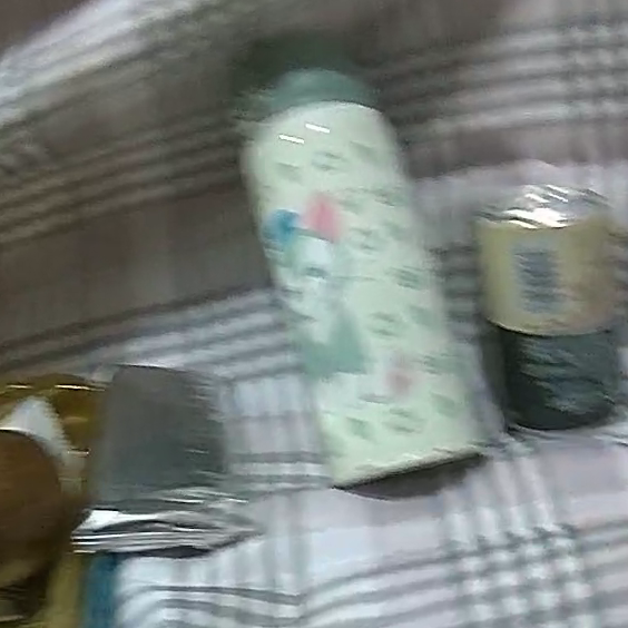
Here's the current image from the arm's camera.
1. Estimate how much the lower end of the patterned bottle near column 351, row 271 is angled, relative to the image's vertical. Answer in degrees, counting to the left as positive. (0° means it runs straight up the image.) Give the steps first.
Ends: lower column 416, row 474; upper column 277, row 73
Result: -19
